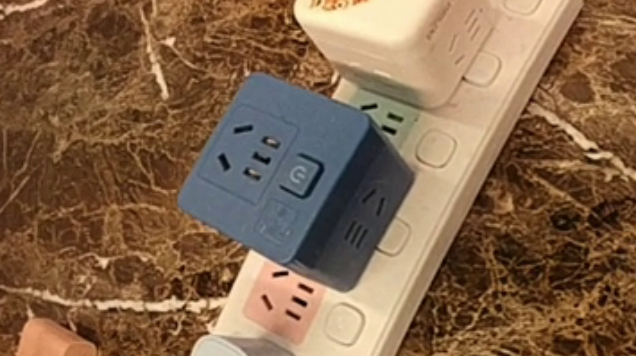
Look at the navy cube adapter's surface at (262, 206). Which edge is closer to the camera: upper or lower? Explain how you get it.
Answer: Normal (right, down, forward): (-0.40, -0.33, -0.86)
Result: the lower edge
